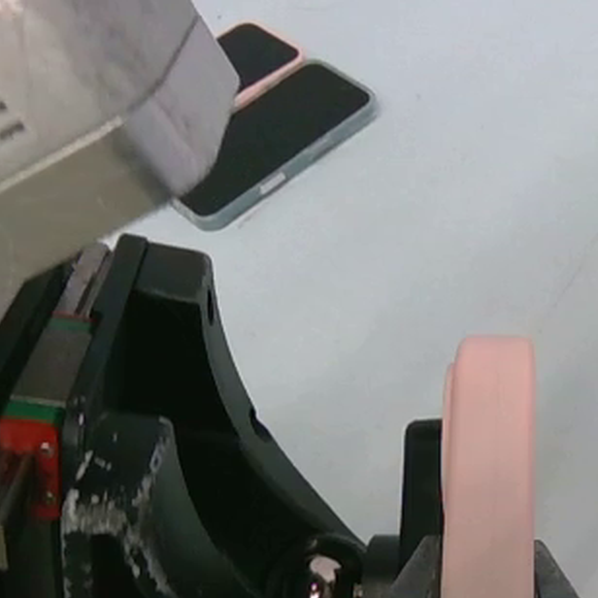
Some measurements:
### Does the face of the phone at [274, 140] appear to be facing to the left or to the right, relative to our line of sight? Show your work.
Normal (right, down, forward): x=-0.26, y=-0.63, z=-0.73
Result: Left.

